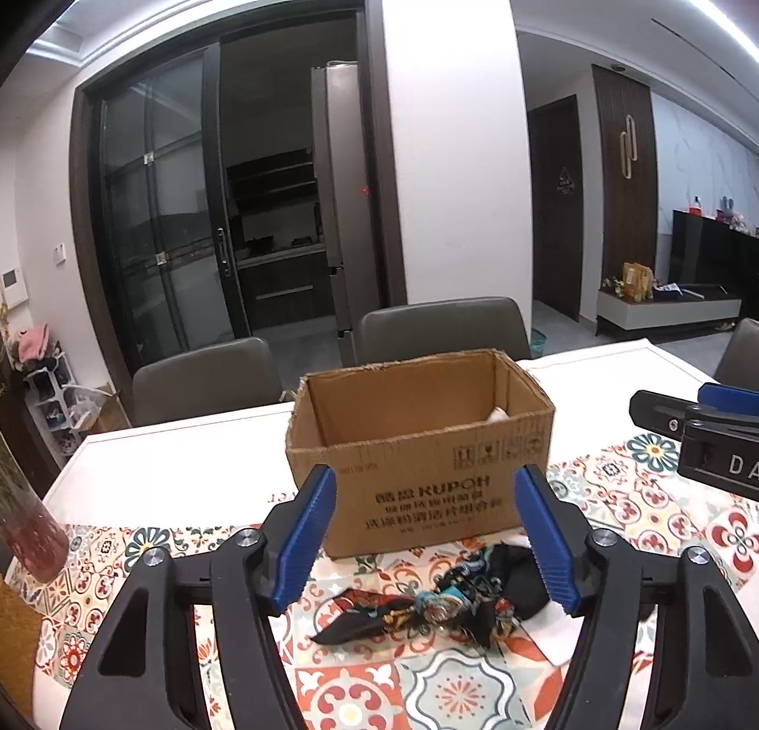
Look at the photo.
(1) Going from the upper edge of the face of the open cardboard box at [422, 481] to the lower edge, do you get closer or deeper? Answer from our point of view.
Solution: Deeper
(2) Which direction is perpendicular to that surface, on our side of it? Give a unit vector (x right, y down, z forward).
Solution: x=0.04, y=0.41, z=-0.91
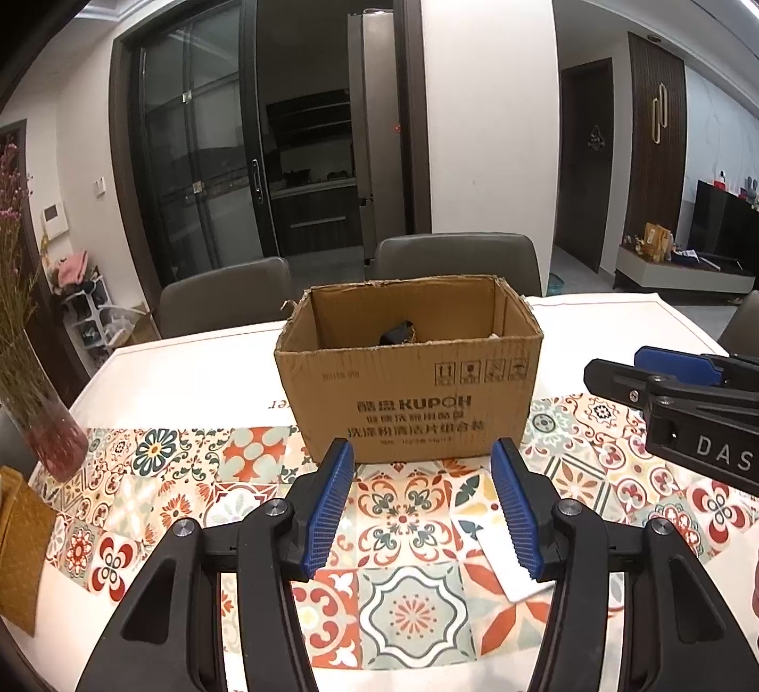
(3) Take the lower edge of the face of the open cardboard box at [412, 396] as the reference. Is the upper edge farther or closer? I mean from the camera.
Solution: Closer
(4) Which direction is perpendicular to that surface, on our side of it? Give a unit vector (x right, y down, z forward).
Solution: x=-0.06, y=0.54, z=-0.84
